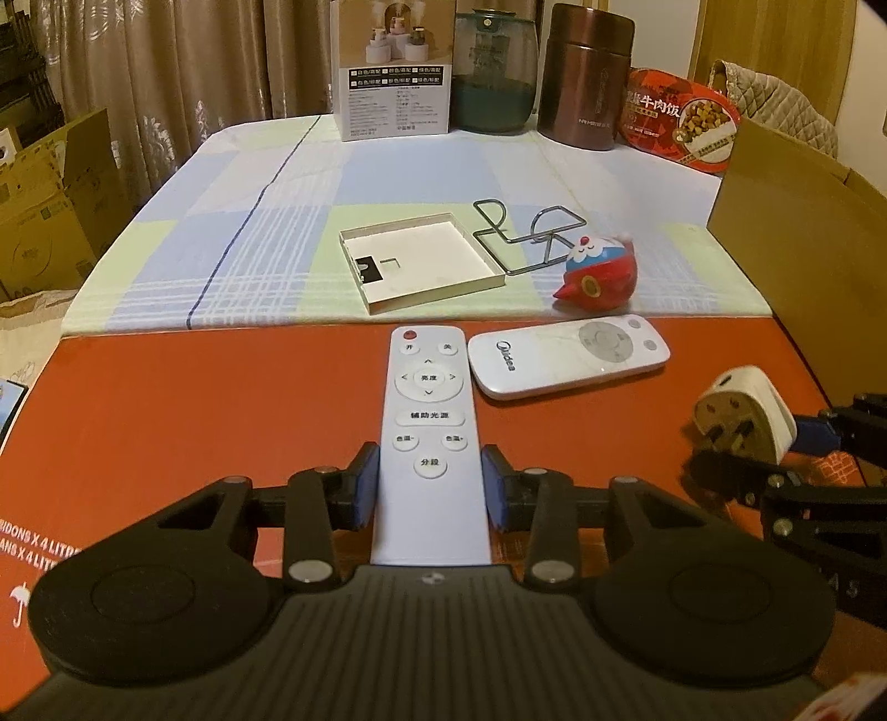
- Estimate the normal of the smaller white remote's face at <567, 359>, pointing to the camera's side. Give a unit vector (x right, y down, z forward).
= (0.03, -0.67, -0.74)
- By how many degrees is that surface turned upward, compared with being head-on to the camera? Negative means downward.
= 44
